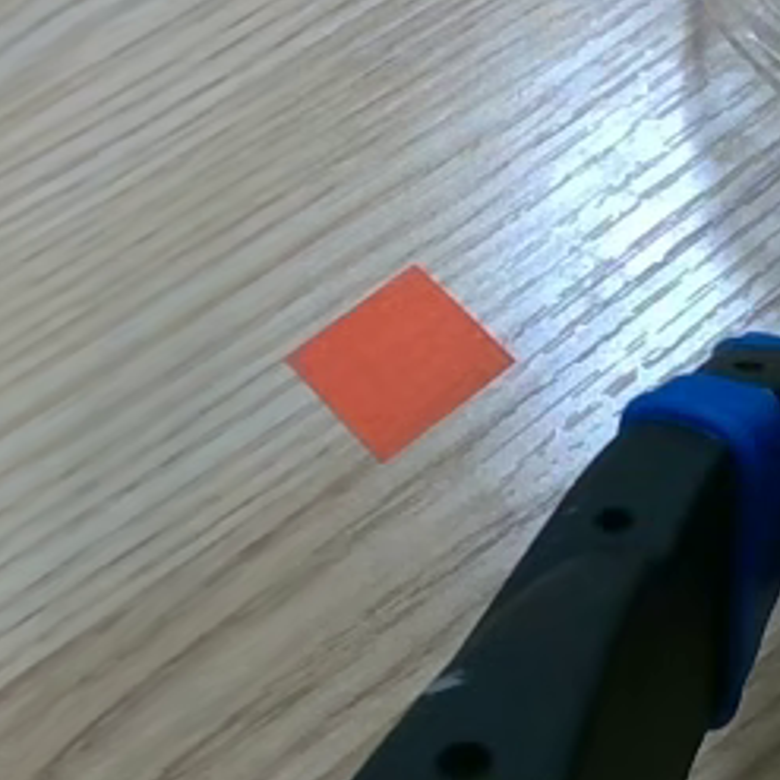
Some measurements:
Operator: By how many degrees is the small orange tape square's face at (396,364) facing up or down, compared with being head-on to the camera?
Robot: 28 degrees up.
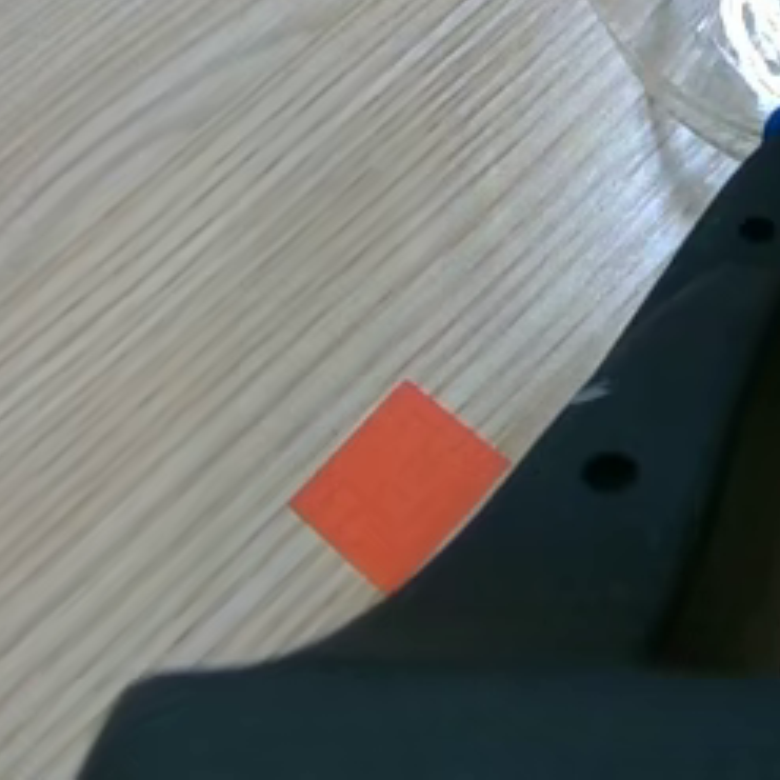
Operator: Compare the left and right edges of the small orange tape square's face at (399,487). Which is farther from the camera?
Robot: The left edge.
